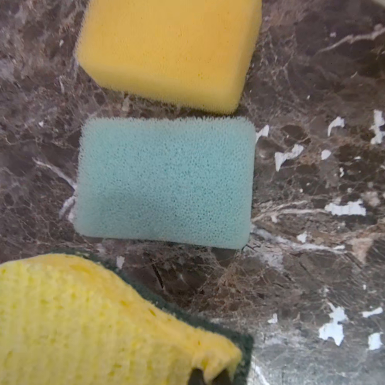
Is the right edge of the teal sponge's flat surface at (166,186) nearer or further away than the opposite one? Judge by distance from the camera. nearer
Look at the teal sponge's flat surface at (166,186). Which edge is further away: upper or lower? upper
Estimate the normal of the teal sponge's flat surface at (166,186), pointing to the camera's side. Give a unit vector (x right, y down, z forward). (-0.23, -0.18, -0.96)
